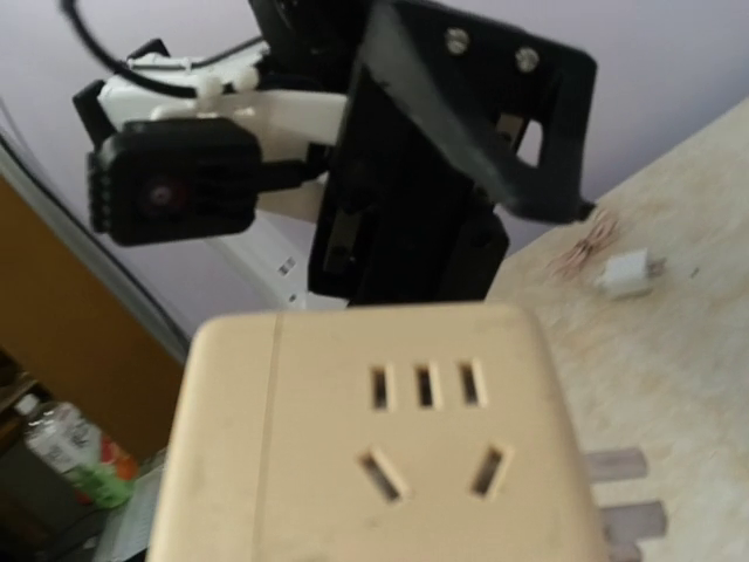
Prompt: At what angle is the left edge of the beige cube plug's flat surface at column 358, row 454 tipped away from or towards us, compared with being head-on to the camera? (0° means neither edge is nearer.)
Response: Away by 3°

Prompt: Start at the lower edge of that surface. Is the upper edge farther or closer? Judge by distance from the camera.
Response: Farther

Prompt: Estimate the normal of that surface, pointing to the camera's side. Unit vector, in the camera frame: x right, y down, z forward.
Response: [-0.02, -0.73, -0.69]

